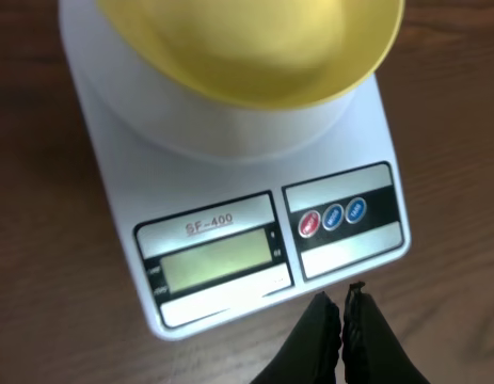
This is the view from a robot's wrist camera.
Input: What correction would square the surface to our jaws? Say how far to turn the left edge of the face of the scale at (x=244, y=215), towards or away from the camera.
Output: Turn it 22 deg away from the camera.
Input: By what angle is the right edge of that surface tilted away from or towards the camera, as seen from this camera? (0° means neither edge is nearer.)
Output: 6 deg away from the camera.
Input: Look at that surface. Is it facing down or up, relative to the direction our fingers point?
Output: Up.
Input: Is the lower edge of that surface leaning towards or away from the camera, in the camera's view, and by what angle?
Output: 6 deg away from the camera.
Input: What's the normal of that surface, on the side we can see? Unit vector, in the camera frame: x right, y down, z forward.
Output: [0.11, 0.04, -0.99]
